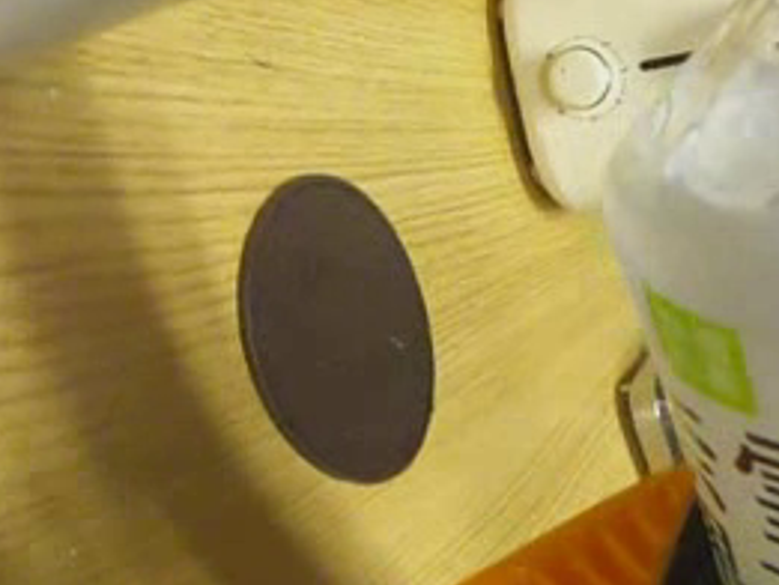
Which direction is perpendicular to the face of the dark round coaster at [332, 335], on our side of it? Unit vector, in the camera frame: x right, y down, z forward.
[0.86, -0.12, -0.50]
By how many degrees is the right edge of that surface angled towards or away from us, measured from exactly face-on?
Away by 56°
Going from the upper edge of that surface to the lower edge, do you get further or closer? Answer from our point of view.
Closer
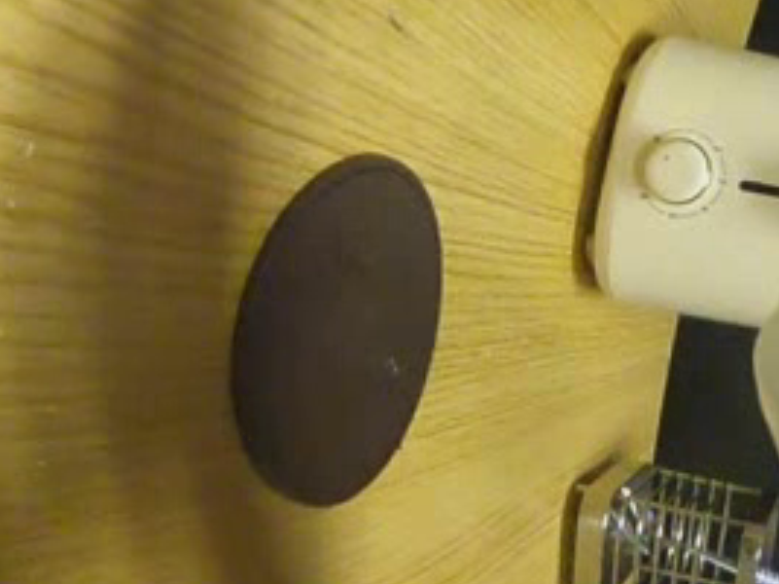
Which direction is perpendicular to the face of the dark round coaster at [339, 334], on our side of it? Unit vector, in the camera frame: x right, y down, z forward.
[0.84, 0.24, -0.49]
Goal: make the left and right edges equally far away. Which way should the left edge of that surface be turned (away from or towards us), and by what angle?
Turn it away from us by 57°
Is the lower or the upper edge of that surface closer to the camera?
Upper
